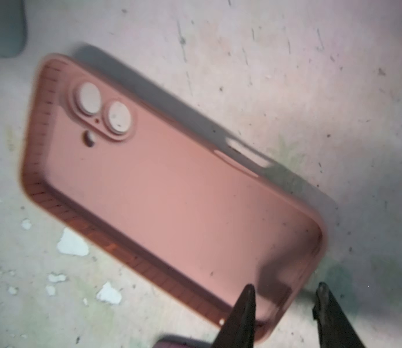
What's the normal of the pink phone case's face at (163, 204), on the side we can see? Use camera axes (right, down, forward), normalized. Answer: x=-0.49, y=0.12, z=-0.86
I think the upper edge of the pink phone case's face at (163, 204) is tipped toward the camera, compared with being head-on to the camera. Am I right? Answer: Yes
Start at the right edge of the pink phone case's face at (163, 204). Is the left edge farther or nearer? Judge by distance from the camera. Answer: Farther
